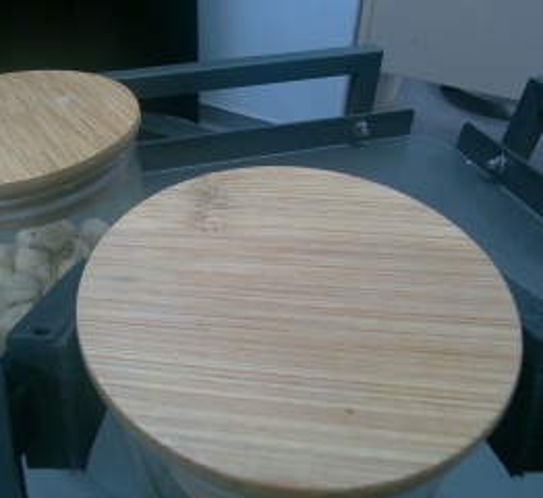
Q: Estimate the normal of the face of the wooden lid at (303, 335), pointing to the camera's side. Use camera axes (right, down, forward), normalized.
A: x=0.05, y=-0.73, z=-0.68
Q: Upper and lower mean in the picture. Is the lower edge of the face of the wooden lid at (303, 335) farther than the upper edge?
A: No.
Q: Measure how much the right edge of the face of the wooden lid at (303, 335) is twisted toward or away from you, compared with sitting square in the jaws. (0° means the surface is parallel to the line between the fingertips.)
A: 1° toward.
